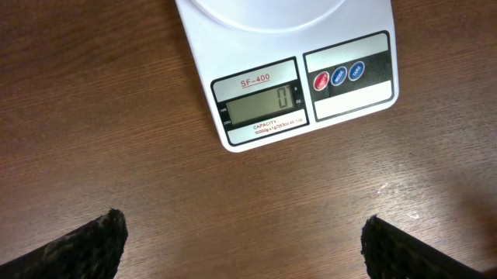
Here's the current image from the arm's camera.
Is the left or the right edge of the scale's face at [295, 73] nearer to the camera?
Left.
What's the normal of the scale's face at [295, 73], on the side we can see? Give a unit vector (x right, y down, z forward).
(0.08, 0.29, -0.95)
